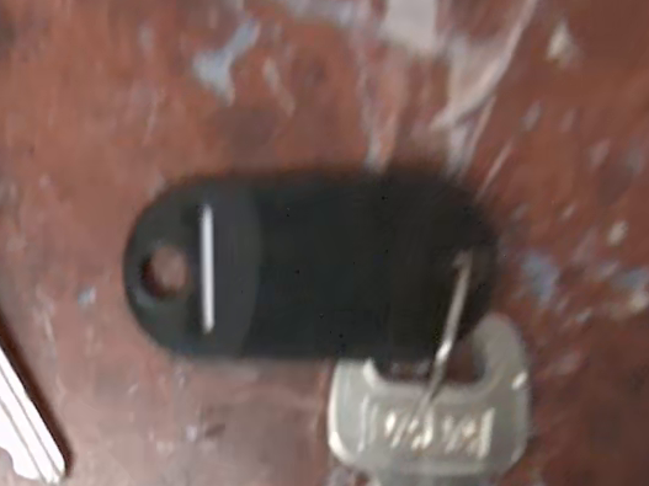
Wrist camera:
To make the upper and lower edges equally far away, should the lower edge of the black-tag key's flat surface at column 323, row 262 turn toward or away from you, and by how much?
0 degrees.
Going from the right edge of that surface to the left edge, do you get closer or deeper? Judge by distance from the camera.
Deeper.
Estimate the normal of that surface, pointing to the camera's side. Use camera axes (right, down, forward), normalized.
(-0.18, -0.02, -0.98)
